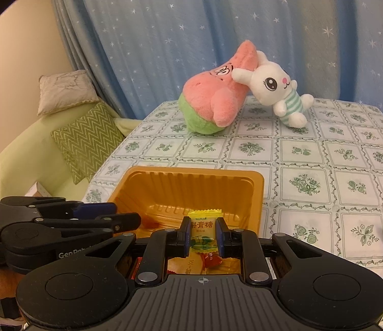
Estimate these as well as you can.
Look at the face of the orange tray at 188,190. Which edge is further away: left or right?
left

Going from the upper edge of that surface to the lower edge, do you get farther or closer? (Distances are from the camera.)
farther

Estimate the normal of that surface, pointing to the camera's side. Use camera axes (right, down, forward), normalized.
[-0.37, 0.45, -0.82]

